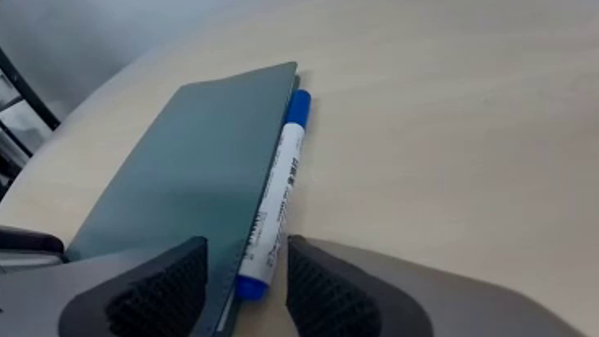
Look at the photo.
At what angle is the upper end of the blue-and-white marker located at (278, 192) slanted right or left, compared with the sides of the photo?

right by 15 degrees

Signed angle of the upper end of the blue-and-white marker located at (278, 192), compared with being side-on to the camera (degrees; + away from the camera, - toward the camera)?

34

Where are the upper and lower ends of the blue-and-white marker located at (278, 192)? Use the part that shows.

(303, 89) and (245, 301)

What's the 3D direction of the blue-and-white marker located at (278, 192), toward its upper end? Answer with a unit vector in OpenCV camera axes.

x=0.17, y=-0.81, z=0.56

